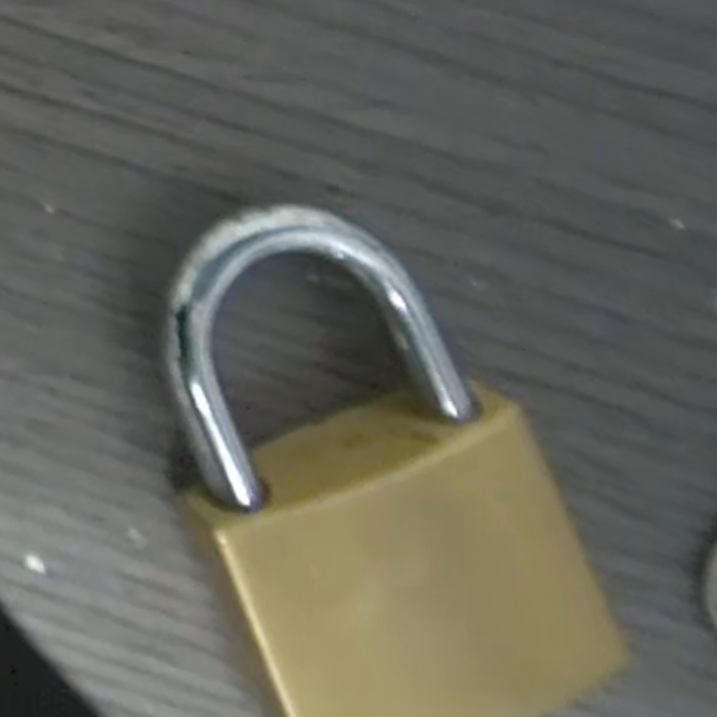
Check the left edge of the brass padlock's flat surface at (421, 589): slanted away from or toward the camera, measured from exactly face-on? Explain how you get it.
Normal (right, down, forward): (0.58, 0.36, -0.73)
Result: toward
